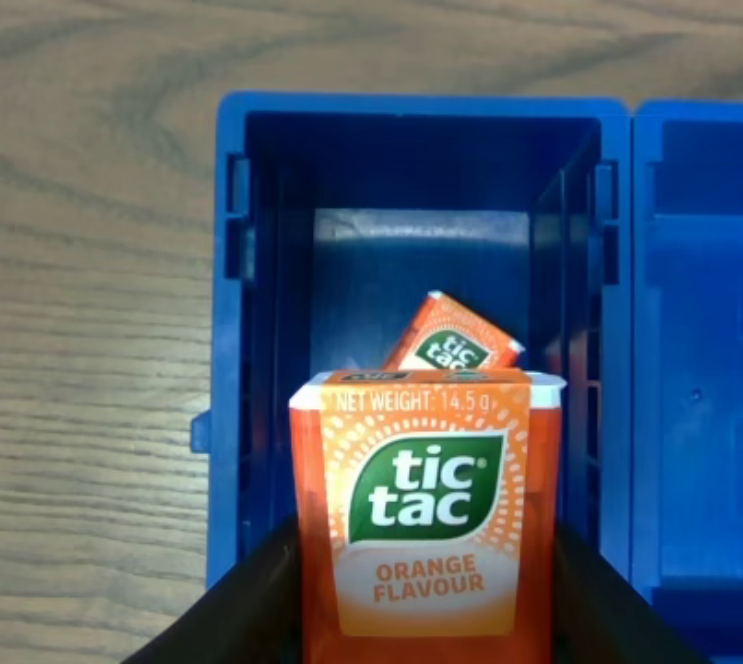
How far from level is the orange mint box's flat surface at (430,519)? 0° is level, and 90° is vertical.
2°.
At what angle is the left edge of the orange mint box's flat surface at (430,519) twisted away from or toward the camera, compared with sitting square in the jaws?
Toward by 3°.
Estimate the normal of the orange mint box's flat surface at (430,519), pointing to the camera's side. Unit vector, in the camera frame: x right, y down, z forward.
(-0.09, -0.03, -1.00)
